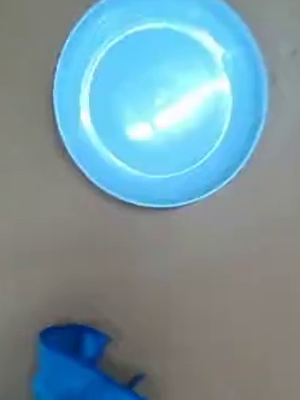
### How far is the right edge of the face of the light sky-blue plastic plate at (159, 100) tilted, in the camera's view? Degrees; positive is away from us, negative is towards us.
4

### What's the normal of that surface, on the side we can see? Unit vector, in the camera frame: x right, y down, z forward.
[0.06, 0.02, -1.00]

